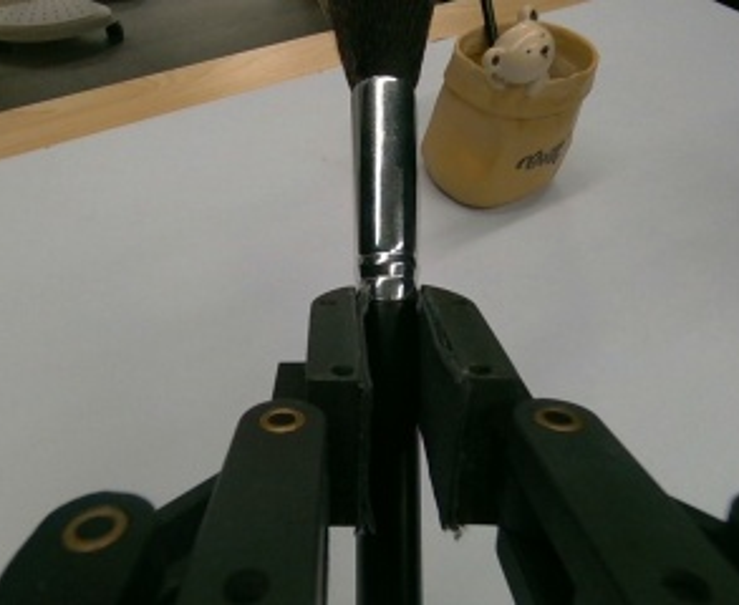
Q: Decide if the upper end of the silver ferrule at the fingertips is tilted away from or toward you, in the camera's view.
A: away from me
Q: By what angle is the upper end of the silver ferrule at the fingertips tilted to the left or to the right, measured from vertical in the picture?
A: 1° to the left
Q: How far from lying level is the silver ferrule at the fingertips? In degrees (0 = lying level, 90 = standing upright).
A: 31°
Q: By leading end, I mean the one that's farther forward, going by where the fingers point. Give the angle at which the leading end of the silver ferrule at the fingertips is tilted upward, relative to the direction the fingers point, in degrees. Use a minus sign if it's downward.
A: 63
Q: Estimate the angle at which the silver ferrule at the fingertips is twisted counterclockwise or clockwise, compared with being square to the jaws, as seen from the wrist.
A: 0°
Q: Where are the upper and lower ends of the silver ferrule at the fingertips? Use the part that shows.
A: 384,76 and 386,298
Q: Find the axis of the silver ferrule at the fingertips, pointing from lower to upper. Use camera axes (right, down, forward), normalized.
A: x=-0.01, y=-0.99, z=0.14
